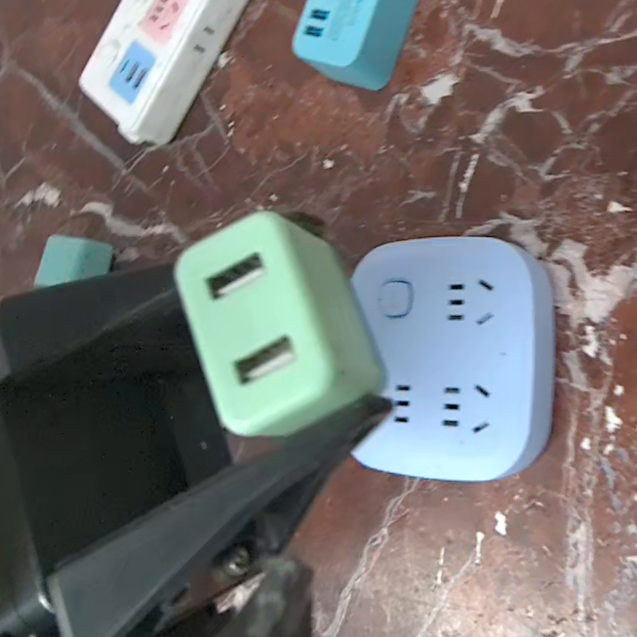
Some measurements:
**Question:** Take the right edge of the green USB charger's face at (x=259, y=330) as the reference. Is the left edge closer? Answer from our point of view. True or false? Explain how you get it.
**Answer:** Normal (right, down, forward): x=-0.37, y=-0.10, z=-0.92
Result: false

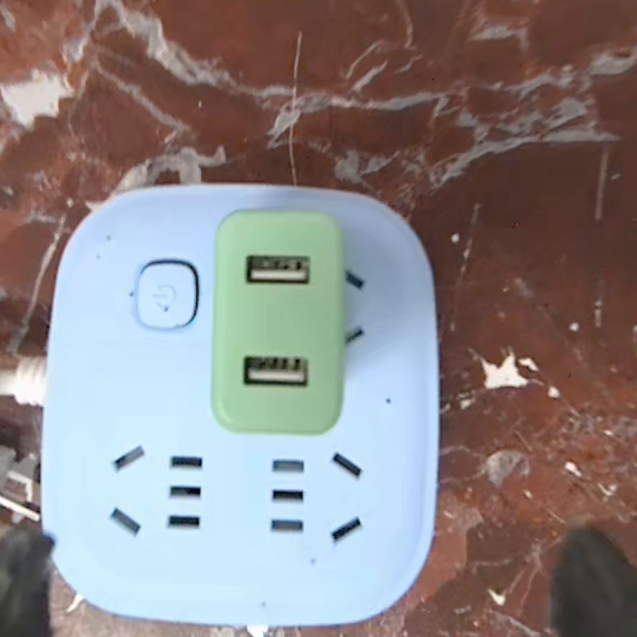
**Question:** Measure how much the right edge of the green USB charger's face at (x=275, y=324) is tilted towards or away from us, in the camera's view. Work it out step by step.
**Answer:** Normal (right, down, forward): x=-0.02, y=0.09, z=-1.00
Result: towards us by 4 degrees

